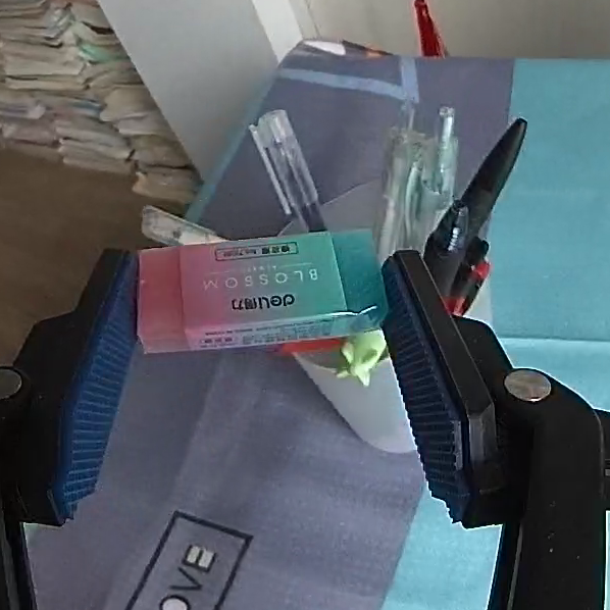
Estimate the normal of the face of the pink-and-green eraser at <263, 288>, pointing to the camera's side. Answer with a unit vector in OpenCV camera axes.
(0.01, -0.46, -0.89)
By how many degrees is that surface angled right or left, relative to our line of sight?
3° left
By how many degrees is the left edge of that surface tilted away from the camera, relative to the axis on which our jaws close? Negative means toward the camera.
3
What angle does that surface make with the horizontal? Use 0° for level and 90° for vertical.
18°
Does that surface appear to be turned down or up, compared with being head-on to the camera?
up
